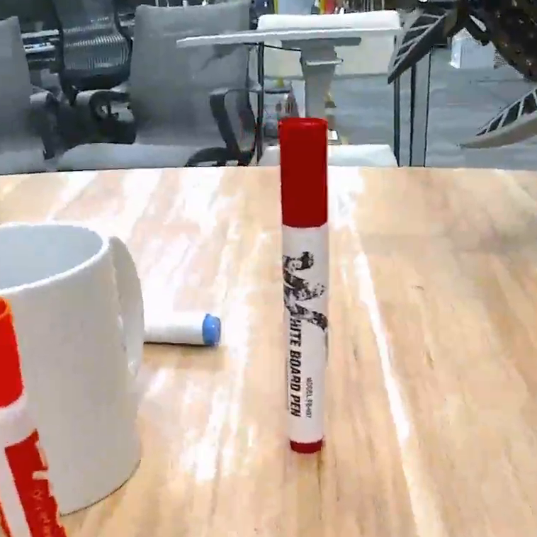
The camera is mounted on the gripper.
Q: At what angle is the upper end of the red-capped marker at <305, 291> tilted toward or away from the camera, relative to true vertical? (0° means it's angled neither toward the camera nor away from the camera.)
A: 2 deg away
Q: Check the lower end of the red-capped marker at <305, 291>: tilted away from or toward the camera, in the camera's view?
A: away
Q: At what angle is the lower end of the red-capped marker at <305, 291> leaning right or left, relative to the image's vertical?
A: 0 deg
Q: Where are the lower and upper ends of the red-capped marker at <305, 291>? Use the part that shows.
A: <306, 453> and <304, 117>
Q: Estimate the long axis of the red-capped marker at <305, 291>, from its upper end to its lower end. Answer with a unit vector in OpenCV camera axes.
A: x=0.04, y=0.95, z=0.32
